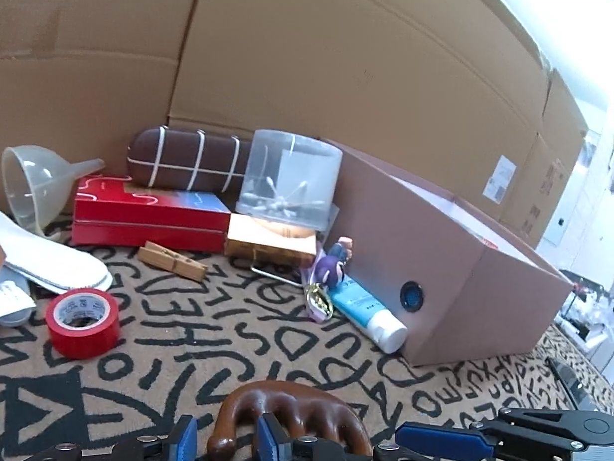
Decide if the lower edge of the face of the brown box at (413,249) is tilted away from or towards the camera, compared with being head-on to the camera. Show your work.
Normal (right, down, forward): (-0.82, -0.13, -0.55)
Result: towards

